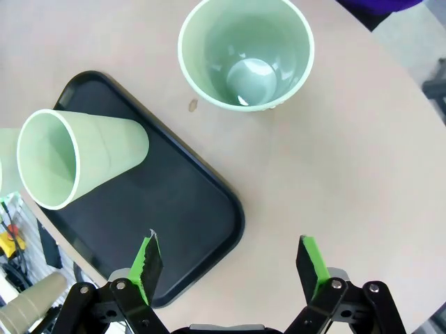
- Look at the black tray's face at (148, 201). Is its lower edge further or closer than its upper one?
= Further
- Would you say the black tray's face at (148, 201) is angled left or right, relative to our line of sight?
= Left
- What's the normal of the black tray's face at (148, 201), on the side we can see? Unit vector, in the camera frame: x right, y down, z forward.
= [-0.15, 0.16, -0.98]
